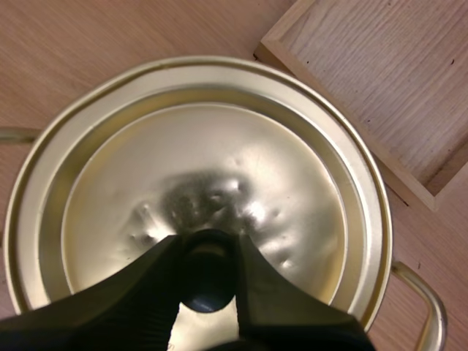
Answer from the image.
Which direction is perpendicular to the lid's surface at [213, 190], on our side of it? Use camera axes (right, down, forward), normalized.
(0.03, 0.09, -1.00)
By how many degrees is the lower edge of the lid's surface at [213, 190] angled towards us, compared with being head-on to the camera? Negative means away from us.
-8
